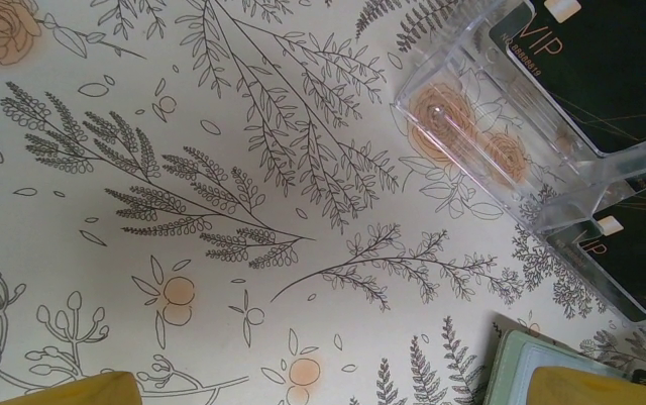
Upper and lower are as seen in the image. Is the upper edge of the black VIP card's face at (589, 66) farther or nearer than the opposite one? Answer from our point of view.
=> nearer
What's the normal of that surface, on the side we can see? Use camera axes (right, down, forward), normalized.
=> x=-0.39, y=0.71, z=-0.59
